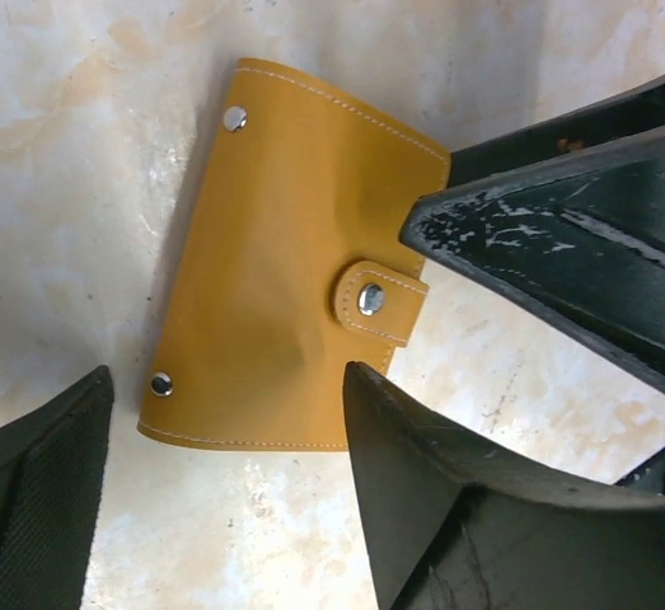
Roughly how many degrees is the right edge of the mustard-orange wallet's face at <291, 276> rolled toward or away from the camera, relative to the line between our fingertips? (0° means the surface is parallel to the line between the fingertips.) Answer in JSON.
{"direction": "away", "degrees": 23}
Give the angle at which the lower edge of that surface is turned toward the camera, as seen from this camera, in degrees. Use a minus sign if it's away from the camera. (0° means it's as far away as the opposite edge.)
-13
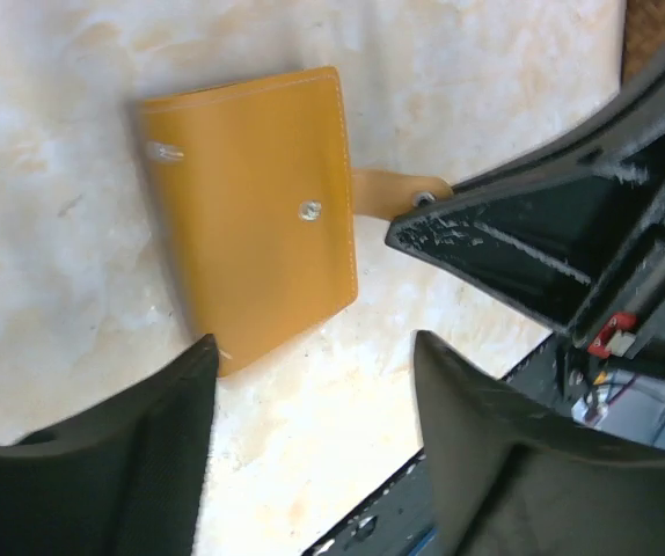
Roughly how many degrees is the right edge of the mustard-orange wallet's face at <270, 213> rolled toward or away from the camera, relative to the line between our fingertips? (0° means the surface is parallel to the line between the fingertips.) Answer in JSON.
{"direction": "away", "degrees": 41}
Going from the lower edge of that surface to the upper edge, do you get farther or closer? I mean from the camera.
Closer
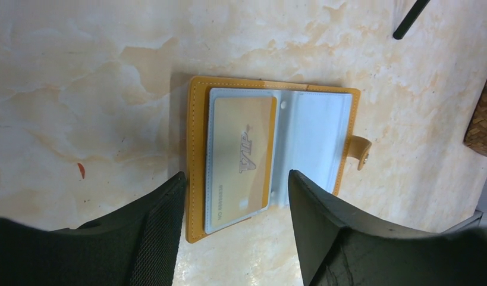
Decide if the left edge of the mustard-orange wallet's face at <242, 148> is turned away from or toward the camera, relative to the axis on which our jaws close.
Toward
